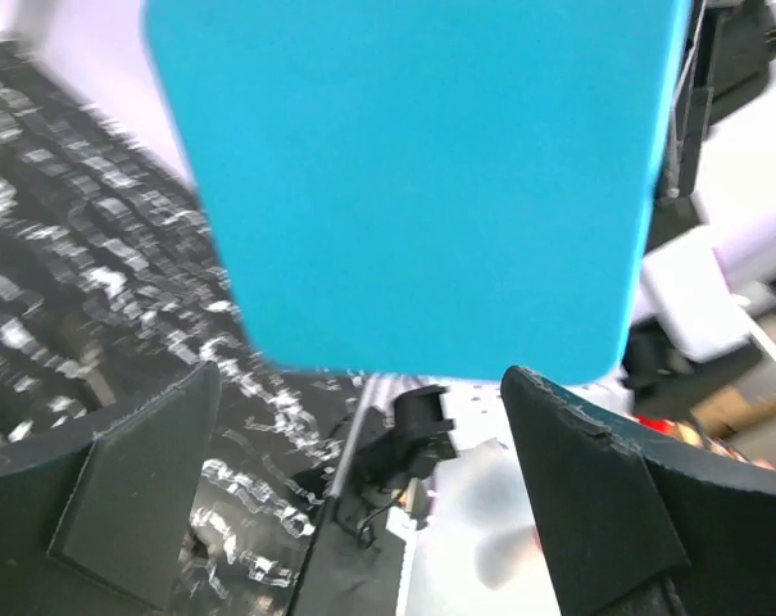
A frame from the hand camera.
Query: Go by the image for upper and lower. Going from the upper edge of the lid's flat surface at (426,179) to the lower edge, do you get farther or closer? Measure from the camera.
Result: farther
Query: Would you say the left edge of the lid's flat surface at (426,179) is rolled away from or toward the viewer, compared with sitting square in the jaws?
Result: away
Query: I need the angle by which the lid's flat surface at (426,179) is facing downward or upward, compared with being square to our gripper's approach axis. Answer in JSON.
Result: {"direction": "up", "degrees": 12}
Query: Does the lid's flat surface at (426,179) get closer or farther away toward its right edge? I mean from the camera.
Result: closer
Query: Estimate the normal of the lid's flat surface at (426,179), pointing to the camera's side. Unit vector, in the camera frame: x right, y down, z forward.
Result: (-0.22, 0.58, -0.79)
